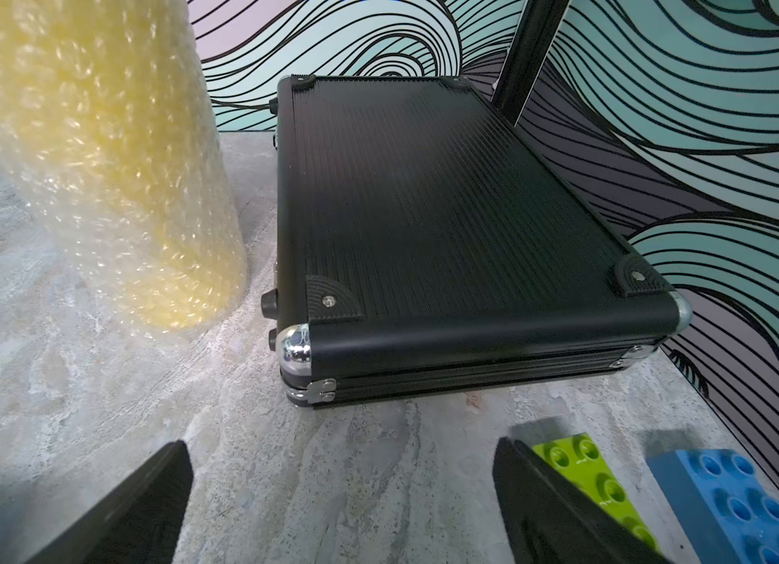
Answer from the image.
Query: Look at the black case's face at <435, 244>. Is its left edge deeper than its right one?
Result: No
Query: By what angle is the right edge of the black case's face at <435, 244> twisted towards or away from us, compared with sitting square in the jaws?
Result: 3 degrees away from us
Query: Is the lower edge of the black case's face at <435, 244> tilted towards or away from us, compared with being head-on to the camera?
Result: Towards us
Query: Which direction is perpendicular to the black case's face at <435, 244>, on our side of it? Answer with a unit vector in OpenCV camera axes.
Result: x=0.17, y=-0.65, z=-0.74
